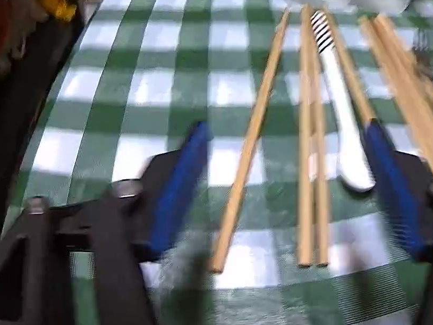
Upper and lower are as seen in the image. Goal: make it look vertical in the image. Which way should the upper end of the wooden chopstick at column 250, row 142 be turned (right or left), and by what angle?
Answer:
Turn it left by 15°
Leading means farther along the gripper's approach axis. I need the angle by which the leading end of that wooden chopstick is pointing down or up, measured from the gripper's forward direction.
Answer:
Up by 21°
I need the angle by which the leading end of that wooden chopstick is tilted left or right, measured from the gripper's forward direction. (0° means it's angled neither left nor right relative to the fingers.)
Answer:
Right by 9°
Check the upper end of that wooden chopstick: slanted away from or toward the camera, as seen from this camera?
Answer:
Away
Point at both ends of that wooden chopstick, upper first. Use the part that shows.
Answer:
column 286, row 10 and column 215, row 272
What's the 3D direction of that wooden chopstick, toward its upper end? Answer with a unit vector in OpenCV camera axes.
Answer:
[0.28, -0.83, 0.49]
